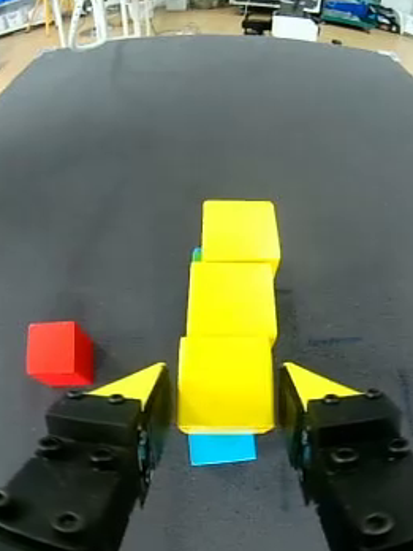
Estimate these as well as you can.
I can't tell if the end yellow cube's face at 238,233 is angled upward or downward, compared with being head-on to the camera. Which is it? Upward
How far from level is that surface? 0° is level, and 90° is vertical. 3°
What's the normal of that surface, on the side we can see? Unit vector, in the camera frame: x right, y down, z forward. [-0.03, -0.48, -0.88]
